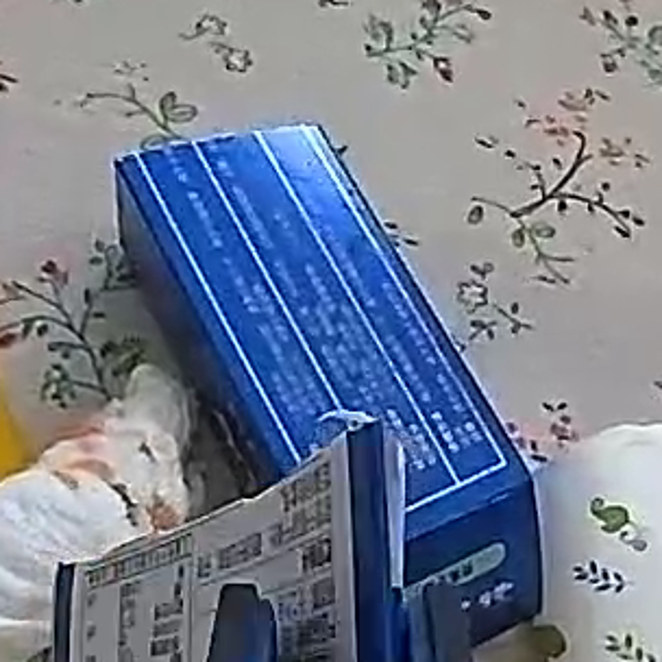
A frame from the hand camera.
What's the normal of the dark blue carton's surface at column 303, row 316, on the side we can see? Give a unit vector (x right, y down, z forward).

(0.31, -0.45, -0.83)

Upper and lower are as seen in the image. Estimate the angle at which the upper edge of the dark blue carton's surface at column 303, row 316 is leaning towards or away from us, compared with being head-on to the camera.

Away from us by 29 degrees

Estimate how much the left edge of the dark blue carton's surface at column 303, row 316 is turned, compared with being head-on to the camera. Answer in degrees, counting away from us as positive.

-20

